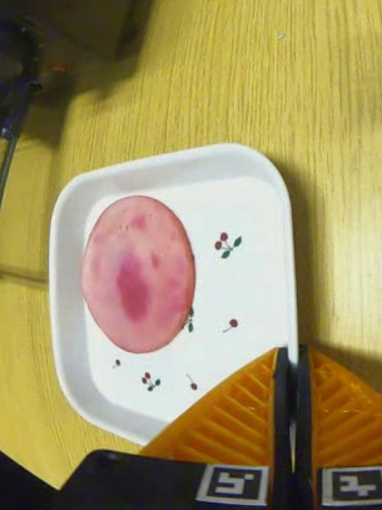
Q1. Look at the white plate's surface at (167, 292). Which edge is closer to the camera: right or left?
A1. Right

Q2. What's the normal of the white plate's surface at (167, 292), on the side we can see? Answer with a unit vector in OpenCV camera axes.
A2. (-0.58, 0.01, -0.82)

